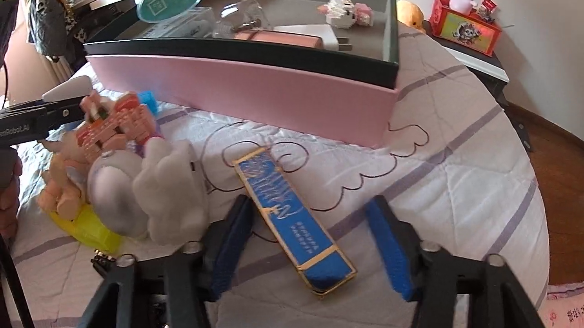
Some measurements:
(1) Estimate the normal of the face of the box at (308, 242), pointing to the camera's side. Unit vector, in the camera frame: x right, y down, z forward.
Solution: x=-0.05, y=-0.60, z=-0.80
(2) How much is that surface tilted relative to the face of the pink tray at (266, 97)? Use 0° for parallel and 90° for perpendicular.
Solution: 87°
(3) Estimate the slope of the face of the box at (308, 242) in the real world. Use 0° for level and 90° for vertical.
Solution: 3°
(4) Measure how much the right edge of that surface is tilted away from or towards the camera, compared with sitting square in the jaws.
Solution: 0°
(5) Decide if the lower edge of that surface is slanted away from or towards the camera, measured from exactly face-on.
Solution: towards the camera
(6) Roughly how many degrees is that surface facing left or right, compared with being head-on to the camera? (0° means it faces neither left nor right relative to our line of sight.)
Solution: 0°
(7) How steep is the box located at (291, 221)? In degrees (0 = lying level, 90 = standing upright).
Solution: 4°
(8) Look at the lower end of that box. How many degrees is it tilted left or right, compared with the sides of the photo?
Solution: right by 33°
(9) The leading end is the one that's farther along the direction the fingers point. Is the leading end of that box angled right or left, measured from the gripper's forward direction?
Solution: left
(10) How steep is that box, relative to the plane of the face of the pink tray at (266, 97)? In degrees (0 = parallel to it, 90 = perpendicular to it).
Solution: 42°
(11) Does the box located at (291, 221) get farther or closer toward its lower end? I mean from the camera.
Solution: closer
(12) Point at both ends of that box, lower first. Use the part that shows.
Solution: (337, 288) and (249, 152)
